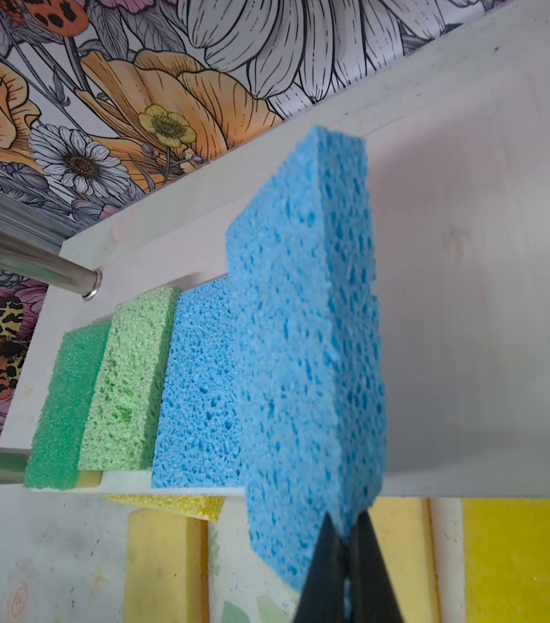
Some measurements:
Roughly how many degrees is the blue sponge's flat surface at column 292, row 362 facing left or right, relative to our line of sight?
Left by 57 degrees

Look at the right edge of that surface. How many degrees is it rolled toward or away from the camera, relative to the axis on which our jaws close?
Toward by 49 degrees

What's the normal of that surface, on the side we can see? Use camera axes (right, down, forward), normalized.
[-0.86, -0.02, -0.51]

